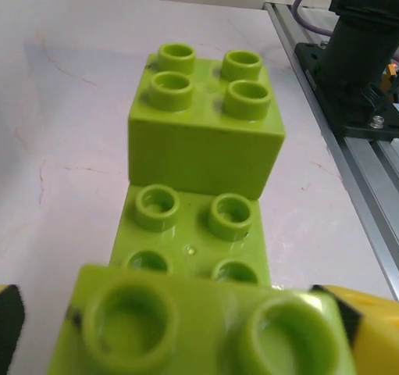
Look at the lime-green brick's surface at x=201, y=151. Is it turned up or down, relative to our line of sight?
Down.
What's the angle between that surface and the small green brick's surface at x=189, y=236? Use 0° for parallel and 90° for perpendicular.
82°.
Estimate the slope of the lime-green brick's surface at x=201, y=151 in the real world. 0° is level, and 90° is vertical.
86°.
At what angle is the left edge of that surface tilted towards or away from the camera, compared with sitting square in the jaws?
Away from the camera by 7°.
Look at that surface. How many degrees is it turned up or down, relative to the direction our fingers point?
Down by 16°.
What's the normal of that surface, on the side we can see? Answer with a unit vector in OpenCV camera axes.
(-0.03, 0.67, -0.74)
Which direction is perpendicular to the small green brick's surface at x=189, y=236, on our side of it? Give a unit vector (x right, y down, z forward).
(0.15, -0.64, -0.76)
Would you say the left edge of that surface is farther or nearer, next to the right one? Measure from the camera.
Nearer.
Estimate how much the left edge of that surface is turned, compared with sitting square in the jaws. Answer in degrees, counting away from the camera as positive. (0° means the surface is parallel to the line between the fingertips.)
-4
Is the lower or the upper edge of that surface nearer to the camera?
The lower edge.
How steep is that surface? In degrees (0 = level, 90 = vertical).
4°.
